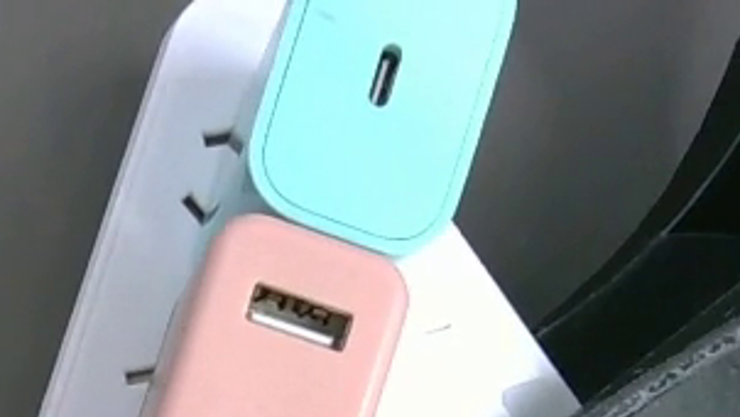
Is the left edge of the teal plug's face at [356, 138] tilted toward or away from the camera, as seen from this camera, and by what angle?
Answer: 17 deg toward the camera
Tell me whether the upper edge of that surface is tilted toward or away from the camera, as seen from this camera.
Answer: away from the camera
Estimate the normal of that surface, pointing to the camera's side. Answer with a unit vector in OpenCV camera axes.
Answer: x=0.28, y=-0.44, z=-0.85
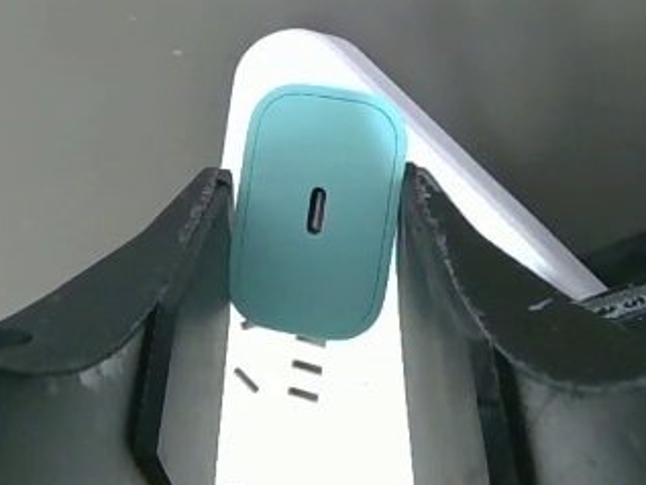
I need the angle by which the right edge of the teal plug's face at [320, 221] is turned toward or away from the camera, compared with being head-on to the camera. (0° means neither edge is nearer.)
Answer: 3 deg toward the camera
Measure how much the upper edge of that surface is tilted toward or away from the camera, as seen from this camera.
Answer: 9 deg toward the camera
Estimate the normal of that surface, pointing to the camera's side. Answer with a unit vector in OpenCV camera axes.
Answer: x=-0.04, y=0.18, z=-0.98
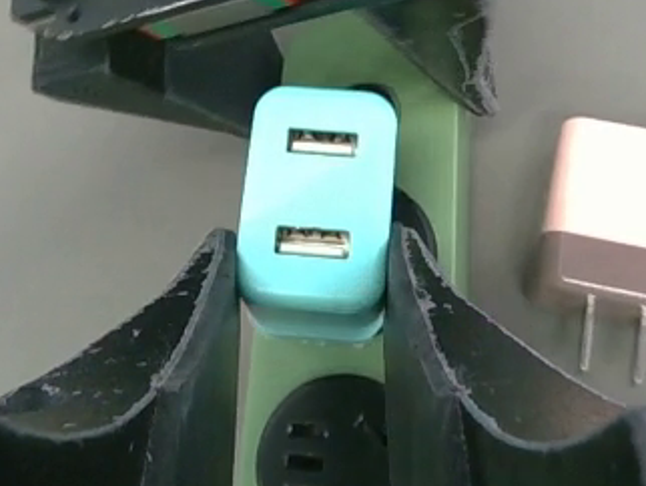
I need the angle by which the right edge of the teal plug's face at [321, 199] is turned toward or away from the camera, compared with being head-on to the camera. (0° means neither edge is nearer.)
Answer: 2 deg away from the camera
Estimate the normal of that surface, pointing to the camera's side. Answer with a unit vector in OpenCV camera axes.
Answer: x=0.04, y=-0.21, z=-0.98
